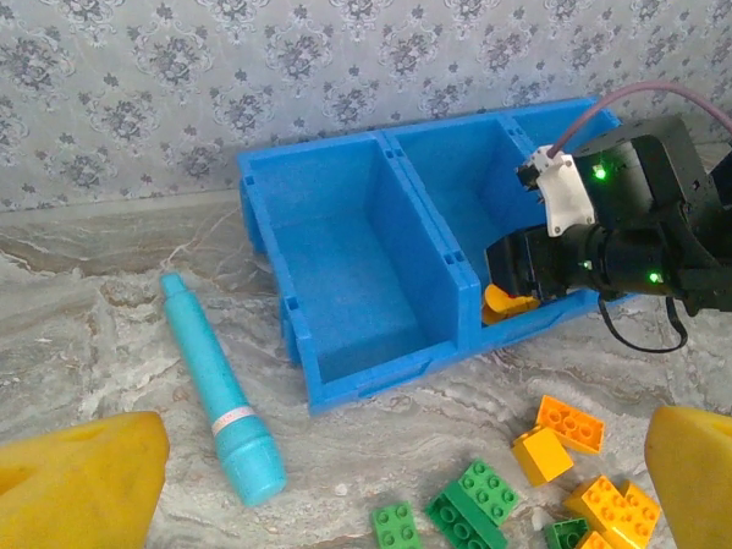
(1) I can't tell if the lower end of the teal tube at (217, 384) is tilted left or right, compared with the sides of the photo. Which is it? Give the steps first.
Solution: Ends: lower (270, 498); upper (167, 273)
Result: right
